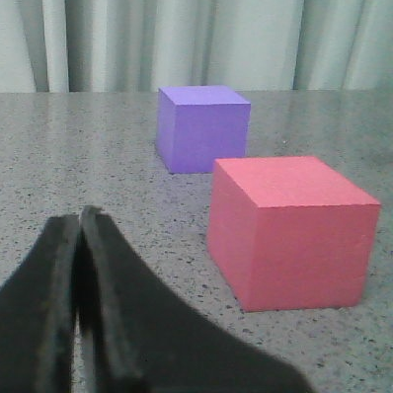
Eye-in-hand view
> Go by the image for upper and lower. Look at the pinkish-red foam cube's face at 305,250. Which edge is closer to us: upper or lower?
The upper edge
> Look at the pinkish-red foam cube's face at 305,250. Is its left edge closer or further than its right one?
Closer
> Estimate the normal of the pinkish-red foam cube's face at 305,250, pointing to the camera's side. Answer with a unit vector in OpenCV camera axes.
[0.27, 0.44, -0.86]
